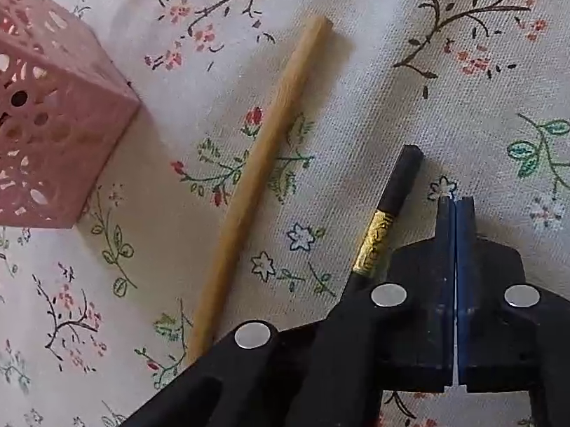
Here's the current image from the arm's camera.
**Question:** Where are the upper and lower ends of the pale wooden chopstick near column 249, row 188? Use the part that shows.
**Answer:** column 323, row 16 and column 197, row 364

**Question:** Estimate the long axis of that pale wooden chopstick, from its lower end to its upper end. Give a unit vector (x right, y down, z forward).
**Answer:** [0.36, -0.92, -0.17]

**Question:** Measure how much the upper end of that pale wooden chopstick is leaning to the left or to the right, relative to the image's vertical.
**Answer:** 20° right

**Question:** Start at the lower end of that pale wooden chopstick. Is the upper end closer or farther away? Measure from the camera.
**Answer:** Closer

